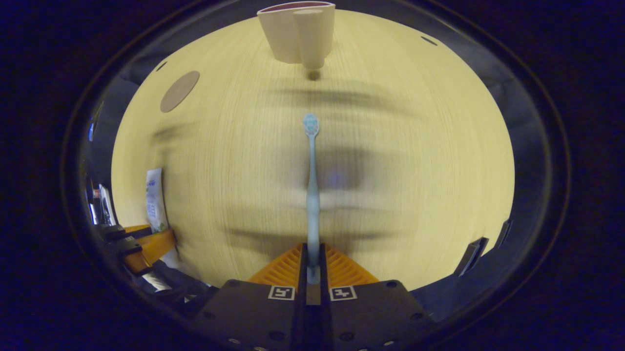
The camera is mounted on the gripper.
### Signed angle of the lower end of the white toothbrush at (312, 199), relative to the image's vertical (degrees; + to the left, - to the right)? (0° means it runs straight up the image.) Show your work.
Ends: lower (314, 284); upper (311, 113)
Result: -1

